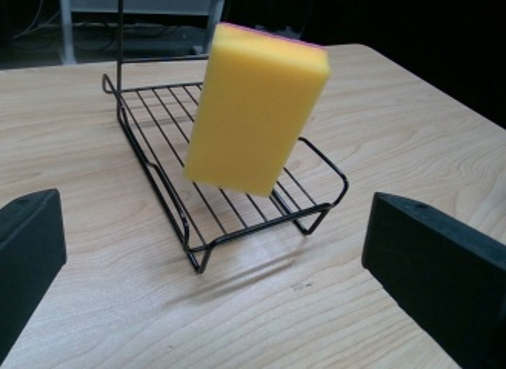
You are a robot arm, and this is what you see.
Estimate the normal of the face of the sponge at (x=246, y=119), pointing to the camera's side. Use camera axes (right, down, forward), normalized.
(-0.01, 0.68, -0.73)
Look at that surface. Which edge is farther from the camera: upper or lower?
lower
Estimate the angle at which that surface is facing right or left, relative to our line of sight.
1° left
